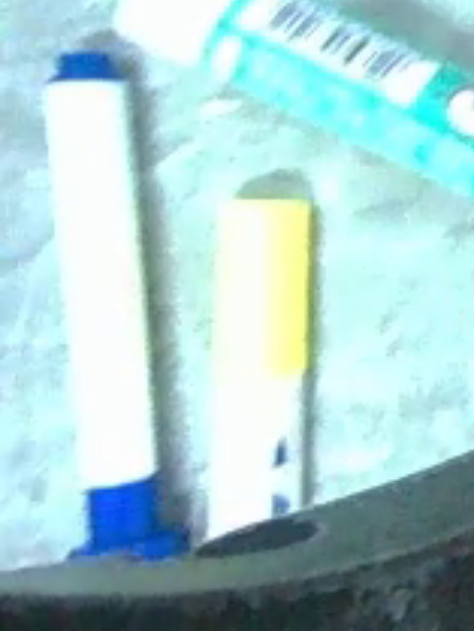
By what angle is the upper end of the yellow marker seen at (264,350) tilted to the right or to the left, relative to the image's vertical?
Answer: 0 degrees.
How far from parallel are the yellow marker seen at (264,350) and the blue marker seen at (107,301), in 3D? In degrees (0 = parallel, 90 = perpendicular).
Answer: 5 degrees.
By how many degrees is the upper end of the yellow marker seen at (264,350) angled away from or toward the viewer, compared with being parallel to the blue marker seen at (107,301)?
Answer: Away by 4 degrees.
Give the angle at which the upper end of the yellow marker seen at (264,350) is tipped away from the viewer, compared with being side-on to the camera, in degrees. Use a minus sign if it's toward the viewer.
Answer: -2
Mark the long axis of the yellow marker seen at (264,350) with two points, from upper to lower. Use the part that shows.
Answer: (264,173) and (263,533)
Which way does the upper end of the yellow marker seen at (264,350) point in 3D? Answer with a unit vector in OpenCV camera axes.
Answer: (-0.03, -1.00, -0.01)
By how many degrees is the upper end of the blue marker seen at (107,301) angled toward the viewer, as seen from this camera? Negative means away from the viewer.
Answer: 3
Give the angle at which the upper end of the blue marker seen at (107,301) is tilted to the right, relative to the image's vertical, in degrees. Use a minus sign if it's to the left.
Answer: -5
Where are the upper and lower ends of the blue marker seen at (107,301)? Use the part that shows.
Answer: (86,49) and (128,556)
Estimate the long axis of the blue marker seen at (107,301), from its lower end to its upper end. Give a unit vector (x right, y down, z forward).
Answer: (-0.10, -0.99, -0.07)
